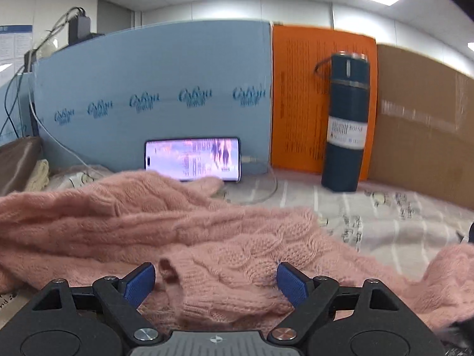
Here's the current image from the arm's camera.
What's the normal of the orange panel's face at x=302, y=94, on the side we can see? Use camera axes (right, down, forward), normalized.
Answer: [-0.30, 0.34, -0.89]
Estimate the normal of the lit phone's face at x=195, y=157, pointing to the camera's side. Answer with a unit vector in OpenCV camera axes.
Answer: [0.05, -0.03, -1.00]
